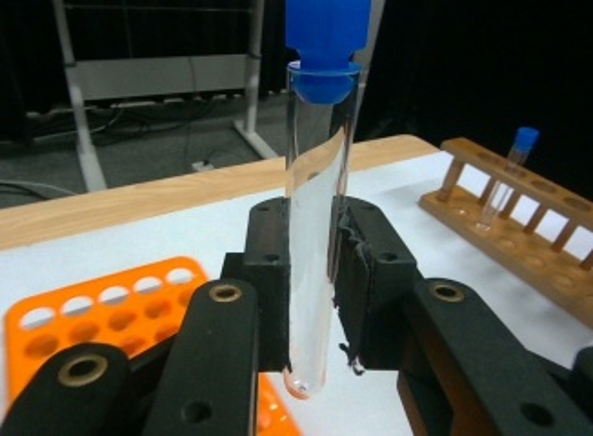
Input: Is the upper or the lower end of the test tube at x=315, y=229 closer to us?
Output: The upper end.
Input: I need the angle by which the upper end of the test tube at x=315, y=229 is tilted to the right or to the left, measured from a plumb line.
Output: To the left by 7 deg.
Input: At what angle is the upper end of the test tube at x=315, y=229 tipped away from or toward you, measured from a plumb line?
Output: Away from me by 6 deg.
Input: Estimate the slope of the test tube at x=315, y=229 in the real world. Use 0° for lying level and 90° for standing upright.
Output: 81 deg.
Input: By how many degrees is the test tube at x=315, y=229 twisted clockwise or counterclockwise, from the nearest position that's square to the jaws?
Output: 0 deg.
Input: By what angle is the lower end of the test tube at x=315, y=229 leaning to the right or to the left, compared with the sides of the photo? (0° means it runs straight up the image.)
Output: To the left by 4 deg.
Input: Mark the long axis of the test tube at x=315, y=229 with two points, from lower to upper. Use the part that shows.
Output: x=304, y=399 and x=326, y=63
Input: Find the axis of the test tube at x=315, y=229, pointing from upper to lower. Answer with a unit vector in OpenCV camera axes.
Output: x=-0.03, y=0.87, z=0.50
